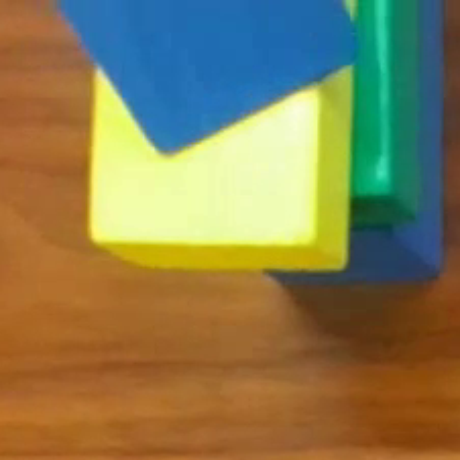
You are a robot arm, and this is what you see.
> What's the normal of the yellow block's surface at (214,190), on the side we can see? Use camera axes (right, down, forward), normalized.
[-0.37, -0.08, -0.93]
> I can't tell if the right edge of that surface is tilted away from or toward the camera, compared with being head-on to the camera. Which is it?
toward the camera
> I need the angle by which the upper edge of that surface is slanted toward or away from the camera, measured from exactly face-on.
away from the camera by 6 degrees
